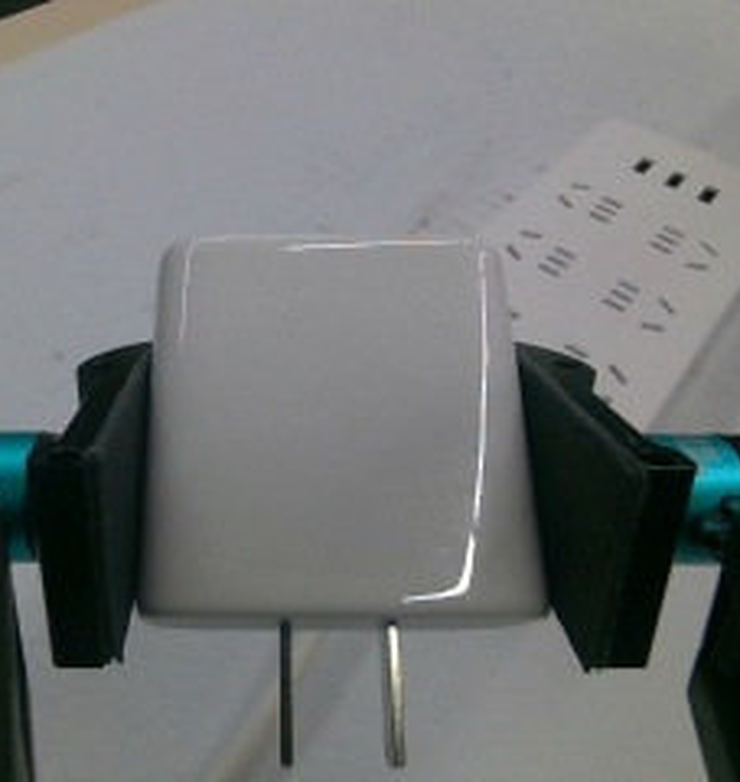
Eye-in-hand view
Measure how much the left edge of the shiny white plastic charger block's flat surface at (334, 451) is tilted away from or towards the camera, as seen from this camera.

4 degrees towards the camera

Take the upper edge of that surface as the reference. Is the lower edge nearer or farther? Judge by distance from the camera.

nearer

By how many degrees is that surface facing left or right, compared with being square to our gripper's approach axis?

2 degrees left

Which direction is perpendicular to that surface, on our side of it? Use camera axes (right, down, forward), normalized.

[0.11, -0.34, -0.93]

